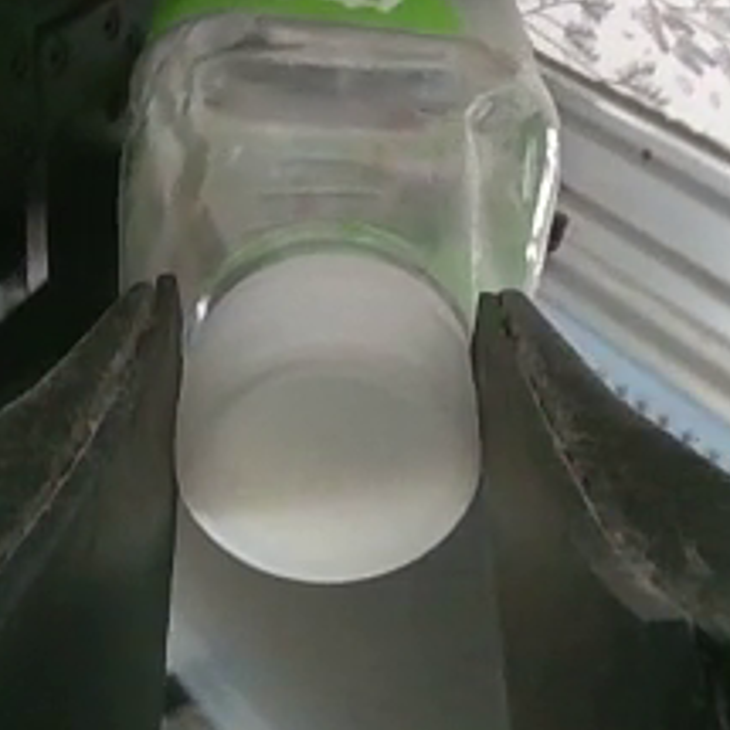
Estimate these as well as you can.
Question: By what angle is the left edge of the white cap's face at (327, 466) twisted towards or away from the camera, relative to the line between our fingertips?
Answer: 1° towards the camera

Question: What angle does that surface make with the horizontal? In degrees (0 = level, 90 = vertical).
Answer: 54°

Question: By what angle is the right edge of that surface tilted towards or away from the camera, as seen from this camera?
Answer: 0°

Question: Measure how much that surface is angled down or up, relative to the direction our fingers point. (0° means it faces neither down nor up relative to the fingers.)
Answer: 28° up

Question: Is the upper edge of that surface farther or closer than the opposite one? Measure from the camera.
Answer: closer

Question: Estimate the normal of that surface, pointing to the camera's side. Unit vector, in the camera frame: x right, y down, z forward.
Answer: (0.03, 0.52, -0.86)

